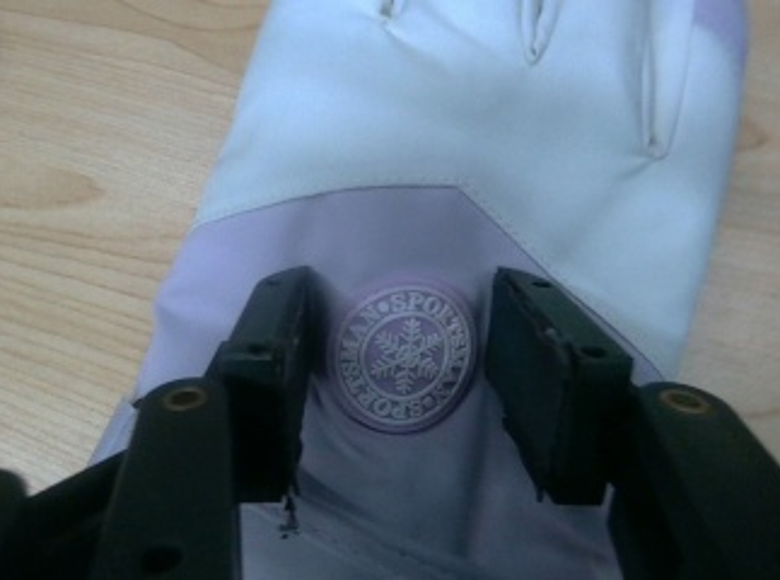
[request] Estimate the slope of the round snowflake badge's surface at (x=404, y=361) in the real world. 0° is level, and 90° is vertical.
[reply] 5 degrees
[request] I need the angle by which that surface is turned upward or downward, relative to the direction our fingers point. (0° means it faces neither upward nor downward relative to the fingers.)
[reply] Up by 29 degrees
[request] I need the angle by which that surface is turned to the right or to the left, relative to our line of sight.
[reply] Right by 3 degrees
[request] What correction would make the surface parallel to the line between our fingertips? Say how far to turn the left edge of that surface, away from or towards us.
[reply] Turn it towards us by 4 degrees
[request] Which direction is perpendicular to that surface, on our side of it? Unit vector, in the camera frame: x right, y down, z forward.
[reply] [0.02, -0.19, -0.98]
